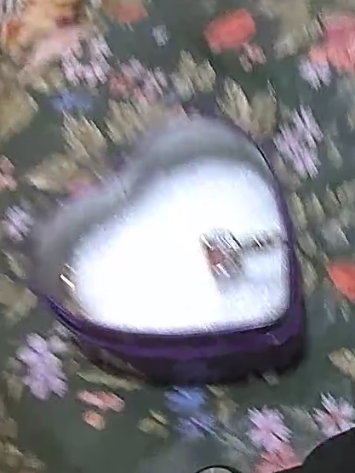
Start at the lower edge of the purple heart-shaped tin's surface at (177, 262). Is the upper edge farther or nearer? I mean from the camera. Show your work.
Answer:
Normal (right, down, forward): (-0.34, -0.60, -0.73)
Result: farther
